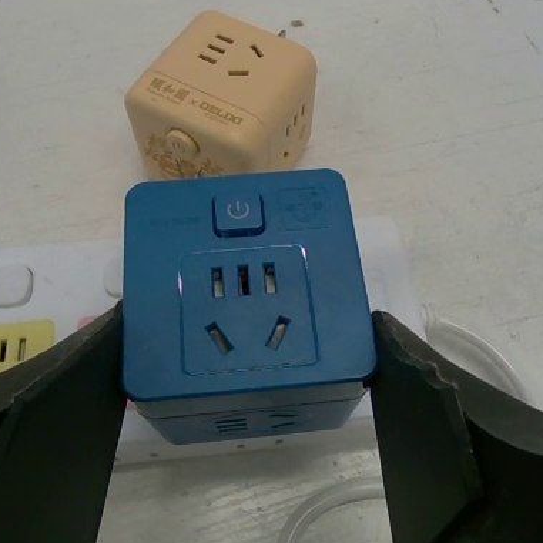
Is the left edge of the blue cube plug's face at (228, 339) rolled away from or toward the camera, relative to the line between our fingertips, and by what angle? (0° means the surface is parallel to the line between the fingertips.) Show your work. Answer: Normal (right, down, forward): [0.03, -0.43, -0.90]
Line between the fingertips: [1.00, 0.01, -0.01]
Result: 2° toward.
